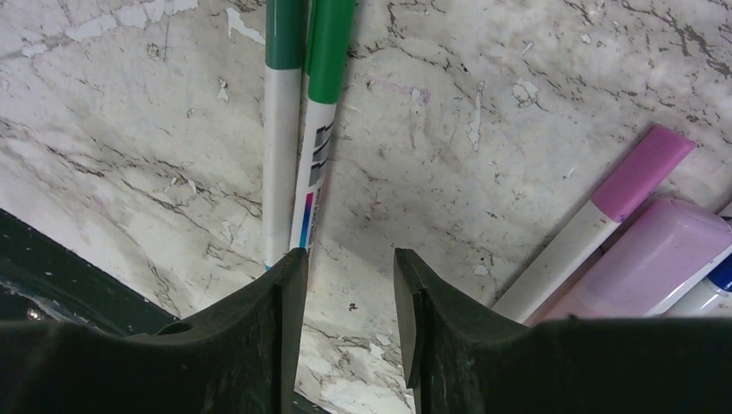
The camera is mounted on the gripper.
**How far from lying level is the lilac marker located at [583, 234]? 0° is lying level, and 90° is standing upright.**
0 degrees

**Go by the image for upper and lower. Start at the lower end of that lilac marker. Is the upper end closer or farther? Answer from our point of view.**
closer

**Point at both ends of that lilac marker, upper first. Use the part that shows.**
[677, 133] and [503, 319]

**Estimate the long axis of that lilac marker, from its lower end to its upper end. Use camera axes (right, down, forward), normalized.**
x=0.36, y=-0.76, z=-0.54

